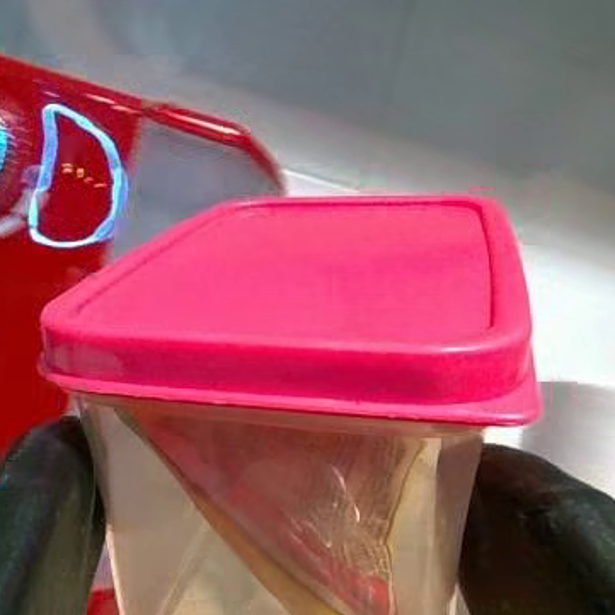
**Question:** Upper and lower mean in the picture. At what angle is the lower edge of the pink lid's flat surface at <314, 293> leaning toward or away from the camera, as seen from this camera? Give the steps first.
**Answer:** Normal (right, down, forward): [-0.03, -0.96, -0.29]
Result: toward by 74°

